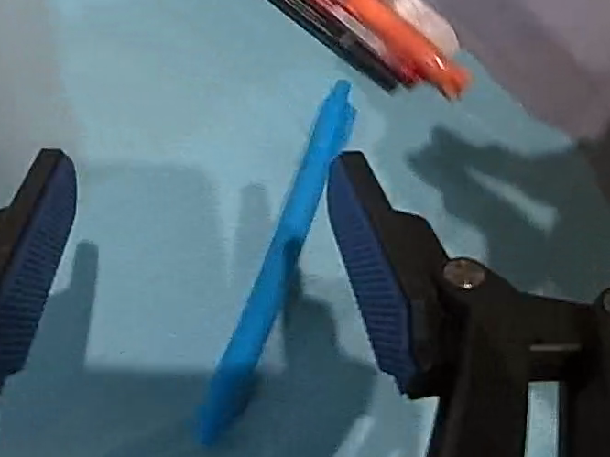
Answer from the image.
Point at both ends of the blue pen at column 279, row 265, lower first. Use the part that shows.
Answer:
column 203, row 444 and column 342, row 79
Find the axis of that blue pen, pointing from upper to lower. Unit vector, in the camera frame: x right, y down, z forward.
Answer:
(-0.28, 0.85, -0.44)
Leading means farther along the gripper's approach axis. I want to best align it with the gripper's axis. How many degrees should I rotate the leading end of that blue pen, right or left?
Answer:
turn it left by 25 deg
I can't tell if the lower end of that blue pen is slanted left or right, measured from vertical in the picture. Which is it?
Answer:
left
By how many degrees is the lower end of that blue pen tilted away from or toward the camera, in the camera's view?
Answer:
toward by 25 deg
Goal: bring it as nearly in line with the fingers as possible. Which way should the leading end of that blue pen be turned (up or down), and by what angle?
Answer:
turn it down by 29 deg
